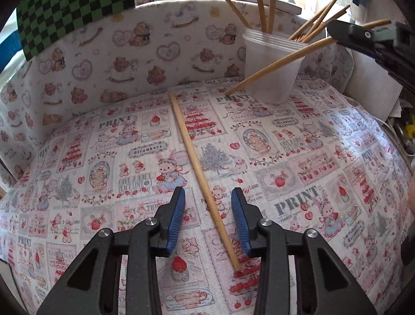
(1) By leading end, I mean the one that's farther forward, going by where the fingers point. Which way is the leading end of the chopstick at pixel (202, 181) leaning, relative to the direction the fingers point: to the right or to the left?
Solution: left
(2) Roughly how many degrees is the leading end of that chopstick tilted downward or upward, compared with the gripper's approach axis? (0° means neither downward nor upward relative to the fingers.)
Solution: up by 37 deg
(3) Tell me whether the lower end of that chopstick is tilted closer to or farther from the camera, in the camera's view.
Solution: closer
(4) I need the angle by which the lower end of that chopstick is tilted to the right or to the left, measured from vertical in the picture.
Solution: right by 21 deg
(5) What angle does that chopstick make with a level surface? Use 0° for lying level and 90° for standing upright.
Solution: 1 deg
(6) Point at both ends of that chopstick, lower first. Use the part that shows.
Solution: (239, 270) and (169, 90)
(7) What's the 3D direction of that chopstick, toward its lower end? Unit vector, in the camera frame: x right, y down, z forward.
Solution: x=0.34, y=0.77, z=-0.54
